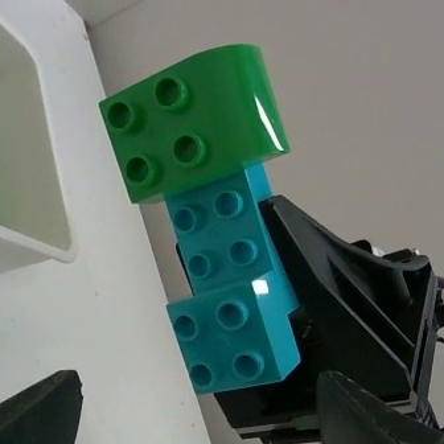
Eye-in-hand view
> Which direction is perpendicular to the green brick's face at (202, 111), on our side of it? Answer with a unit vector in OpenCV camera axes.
x=-0.22, y=0.07, z=-0.97
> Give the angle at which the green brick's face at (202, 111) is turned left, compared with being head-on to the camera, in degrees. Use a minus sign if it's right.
15
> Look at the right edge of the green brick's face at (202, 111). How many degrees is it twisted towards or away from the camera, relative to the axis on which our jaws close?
12 deg towards.
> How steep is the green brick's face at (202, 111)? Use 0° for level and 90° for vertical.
89 deg.
